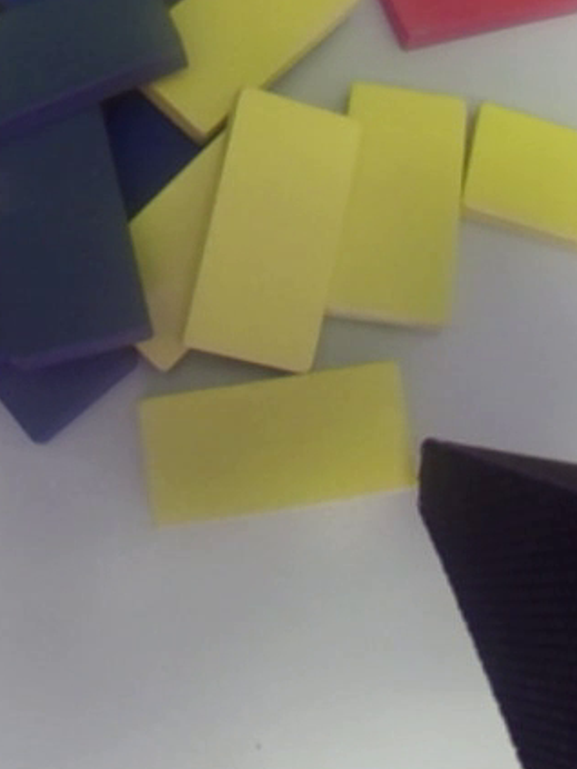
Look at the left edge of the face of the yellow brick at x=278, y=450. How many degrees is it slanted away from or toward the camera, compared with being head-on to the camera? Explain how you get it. Normal (right, down, forward): x=0.03, y=-0.11, z=-0.99
Result: toward the camera by 1°
